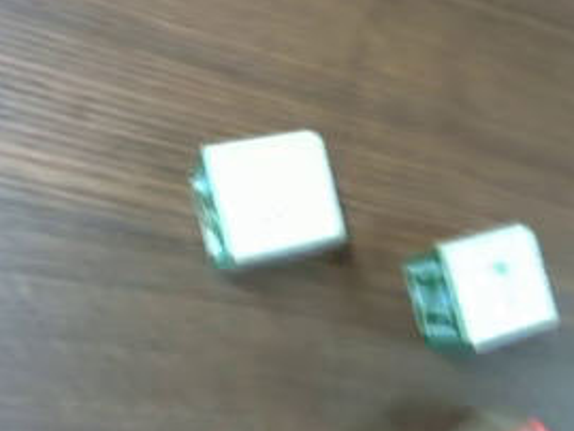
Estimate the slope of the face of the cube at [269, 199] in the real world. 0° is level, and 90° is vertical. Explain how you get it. Normal (right, down, forward): [0.22, -0.18, -0.96]
Up: [0.23, -0.18, -0.96]
Result: 1°.
